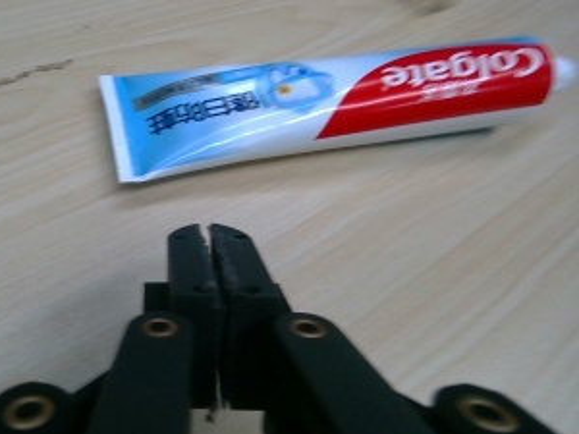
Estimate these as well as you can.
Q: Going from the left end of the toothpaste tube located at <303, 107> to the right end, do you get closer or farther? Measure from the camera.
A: farther
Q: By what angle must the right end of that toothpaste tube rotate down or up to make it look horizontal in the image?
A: turn it 8 degrees down
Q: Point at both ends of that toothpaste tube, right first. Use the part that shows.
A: <574, 71> and <108, 133>
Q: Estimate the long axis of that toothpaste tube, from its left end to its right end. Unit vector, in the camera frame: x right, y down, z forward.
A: (0.92, -0.15, 0.37)
